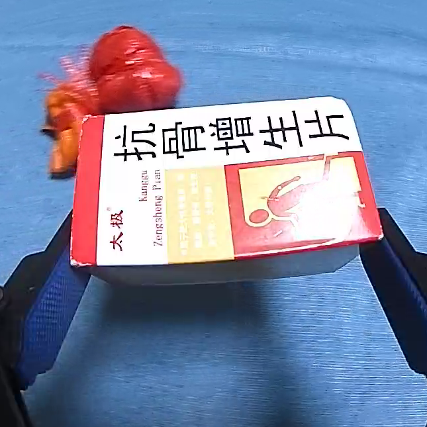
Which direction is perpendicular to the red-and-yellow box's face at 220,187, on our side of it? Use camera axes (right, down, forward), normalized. [-0.01, -0.34, -0.94]
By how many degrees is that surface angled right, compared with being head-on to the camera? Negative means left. 0
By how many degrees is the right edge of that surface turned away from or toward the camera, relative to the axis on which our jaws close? 0°
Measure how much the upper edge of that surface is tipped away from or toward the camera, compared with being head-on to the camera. away by 24°
